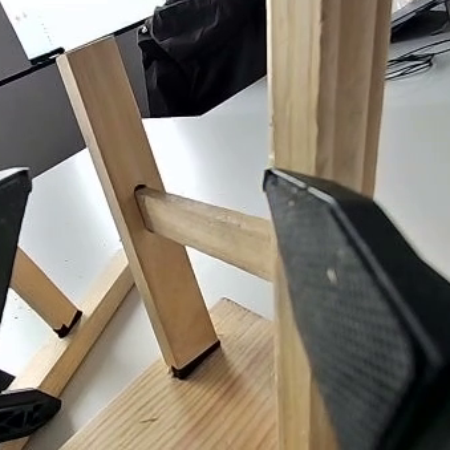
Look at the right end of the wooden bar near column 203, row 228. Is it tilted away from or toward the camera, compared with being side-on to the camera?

Toward.

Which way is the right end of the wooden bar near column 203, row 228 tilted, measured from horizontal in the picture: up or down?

Down.

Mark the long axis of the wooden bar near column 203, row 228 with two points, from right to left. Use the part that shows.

column 279, row 256 and column 132, row 202

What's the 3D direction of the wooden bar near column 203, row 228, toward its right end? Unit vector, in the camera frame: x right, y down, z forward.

x=0.69, y=0.22, z=-0.69

